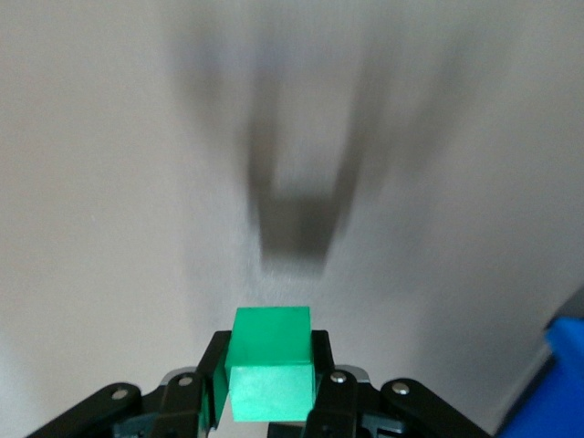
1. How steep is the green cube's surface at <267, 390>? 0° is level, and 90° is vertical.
5°
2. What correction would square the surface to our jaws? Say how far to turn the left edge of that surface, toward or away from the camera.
Turn it toward the camera by 3°
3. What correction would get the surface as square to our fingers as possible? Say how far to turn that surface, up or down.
Turn it up by 17°
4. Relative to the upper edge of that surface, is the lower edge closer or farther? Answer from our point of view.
Farther
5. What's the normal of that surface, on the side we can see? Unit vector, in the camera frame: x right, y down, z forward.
x=-0.04, y=0.39, z=-0.92
